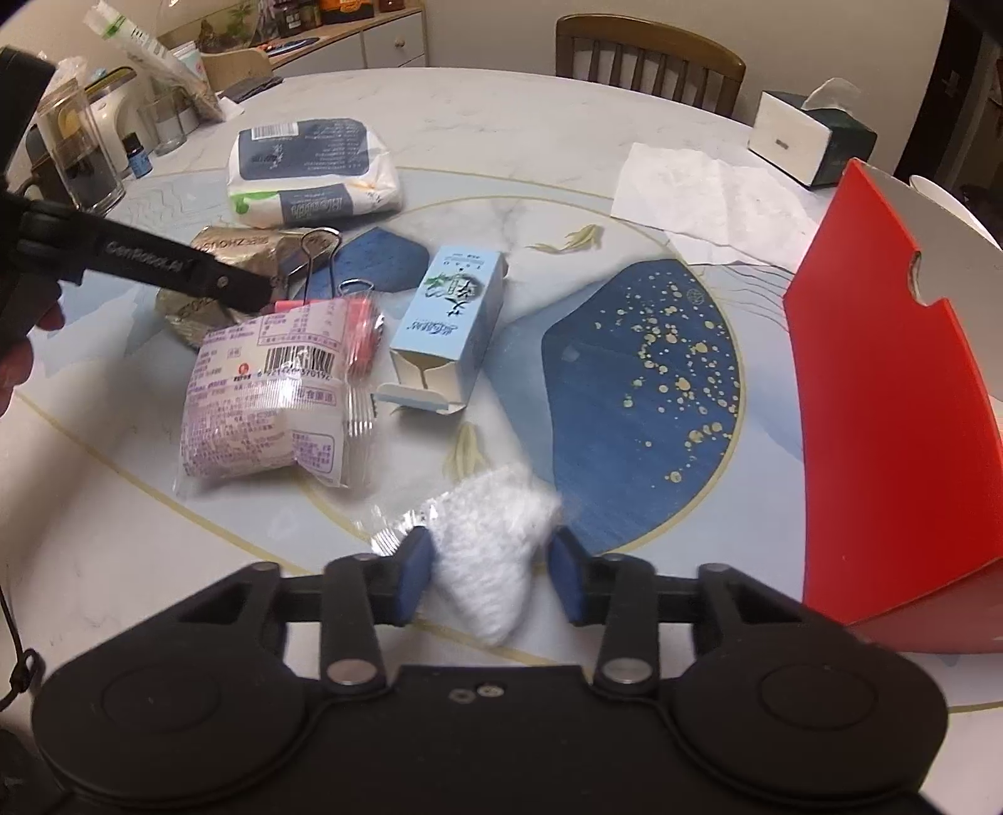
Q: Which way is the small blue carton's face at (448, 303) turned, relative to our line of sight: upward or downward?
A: Up
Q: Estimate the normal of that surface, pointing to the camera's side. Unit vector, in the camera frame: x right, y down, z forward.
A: (0.01, -0.54, -0.84)
